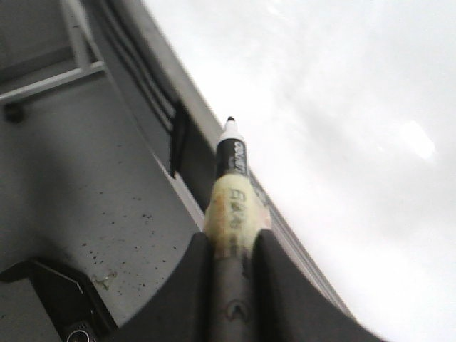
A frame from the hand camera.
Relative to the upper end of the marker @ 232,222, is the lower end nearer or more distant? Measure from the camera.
Nearer.
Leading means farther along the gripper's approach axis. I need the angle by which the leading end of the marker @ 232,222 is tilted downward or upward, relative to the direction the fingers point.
12 deg up.
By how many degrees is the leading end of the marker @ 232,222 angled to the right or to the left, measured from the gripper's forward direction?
2 deg right.
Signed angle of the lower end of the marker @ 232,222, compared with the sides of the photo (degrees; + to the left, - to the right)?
0
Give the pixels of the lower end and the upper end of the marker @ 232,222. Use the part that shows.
232,341 and 233,117
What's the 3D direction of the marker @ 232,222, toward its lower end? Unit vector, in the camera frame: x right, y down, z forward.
[-0.01, 0.56, -0.83]
